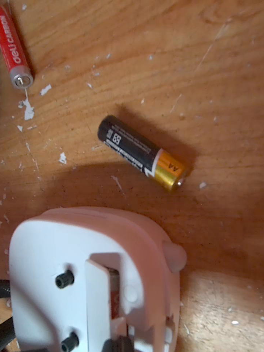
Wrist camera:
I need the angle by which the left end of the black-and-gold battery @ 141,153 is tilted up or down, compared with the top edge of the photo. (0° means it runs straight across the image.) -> 36° up.
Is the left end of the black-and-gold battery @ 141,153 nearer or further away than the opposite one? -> Further away.
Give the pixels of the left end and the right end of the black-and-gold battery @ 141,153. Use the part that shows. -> 100,123 and 182,183
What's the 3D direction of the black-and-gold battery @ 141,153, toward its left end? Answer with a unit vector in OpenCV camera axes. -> x=-0.75, y=-0.54, z=0.39
